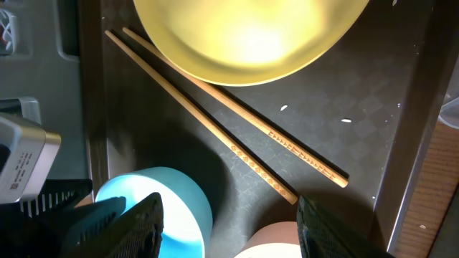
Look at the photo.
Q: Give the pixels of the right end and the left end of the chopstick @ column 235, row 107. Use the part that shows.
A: column 347, row 184 and column 122, row 29
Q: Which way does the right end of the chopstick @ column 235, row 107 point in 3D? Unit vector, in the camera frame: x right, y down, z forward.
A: [0.80, 0.57, -0.16]
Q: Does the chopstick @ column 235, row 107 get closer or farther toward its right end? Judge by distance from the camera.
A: Closer.
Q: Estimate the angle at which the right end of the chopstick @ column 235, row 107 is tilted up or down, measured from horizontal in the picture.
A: Down by 35 degrees.
